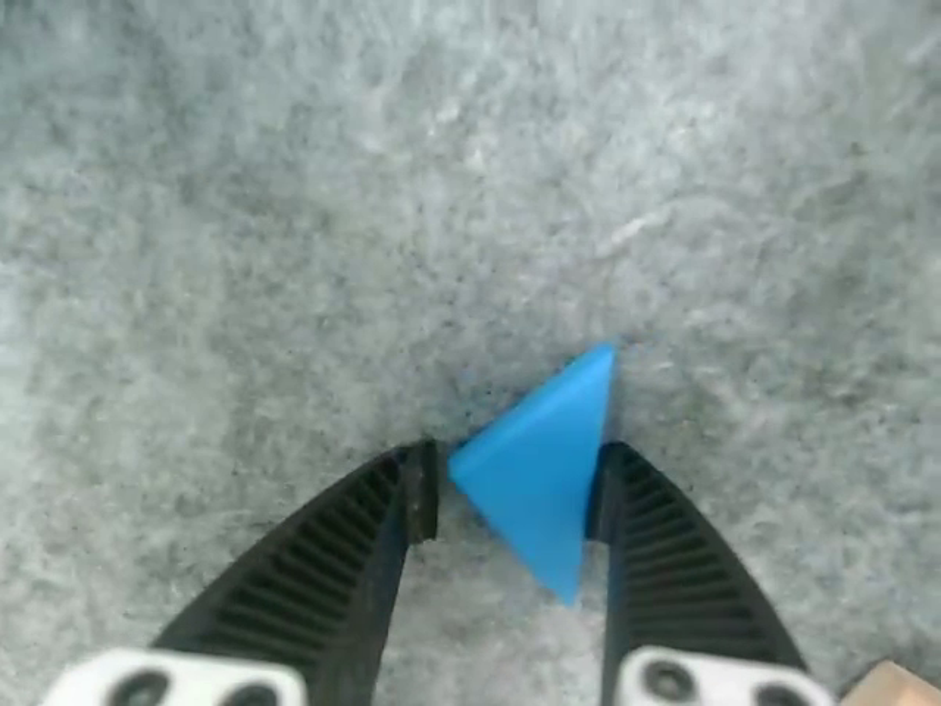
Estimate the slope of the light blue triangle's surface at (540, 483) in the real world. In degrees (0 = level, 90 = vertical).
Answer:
3°
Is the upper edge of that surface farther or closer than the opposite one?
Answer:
Closer
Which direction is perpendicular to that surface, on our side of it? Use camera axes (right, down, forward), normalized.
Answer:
(-0.01, 0.27, -0.96)
